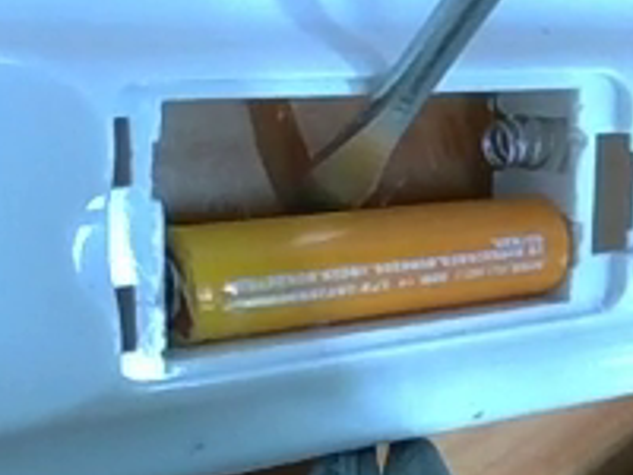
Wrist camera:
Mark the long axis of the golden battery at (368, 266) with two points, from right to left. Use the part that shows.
(570, 243) and (166, 288)
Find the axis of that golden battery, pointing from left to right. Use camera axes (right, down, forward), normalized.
[0.85, -0.08, 0.52]
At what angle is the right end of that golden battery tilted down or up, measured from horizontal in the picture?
up by 6°
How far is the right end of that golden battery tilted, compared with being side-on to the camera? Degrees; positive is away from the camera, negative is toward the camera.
34
